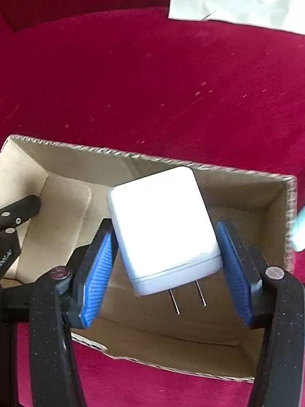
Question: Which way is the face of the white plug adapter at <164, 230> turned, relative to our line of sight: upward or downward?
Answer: Up.

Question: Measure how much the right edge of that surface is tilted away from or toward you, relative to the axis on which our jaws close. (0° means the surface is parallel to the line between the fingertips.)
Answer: Toward by 1 degree.

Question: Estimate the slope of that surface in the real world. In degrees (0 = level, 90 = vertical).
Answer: 7 degrees.

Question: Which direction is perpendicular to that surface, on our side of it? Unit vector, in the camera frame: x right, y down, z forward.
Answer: (-0.07, -0.26, -0.96)

